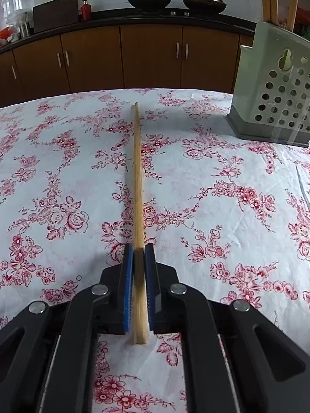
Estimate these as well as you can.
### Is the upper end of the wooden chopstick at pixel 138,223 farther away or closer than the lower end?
farther away

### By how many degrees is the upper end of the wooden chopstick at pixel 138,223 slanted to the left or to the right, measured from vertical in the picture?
left by 1 deg

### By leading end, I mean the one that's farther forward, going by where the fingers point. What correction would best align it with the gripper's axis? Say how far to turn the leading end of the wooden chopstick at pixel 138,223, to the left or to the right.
turn it right by 1 deg

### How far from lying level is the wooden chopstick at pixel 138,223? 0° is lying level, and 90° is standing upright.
0 deg

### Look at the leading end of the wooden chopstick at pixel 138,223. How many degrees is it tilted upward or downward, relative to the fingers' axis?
up by 36 deg

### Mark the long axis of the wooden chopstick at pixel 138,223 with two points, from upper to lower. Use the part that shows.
136,102 and 140,344

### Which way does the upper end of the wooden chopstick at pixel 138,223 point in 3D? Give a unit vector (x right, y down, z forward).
[-0.06, -0.81, 0.59]

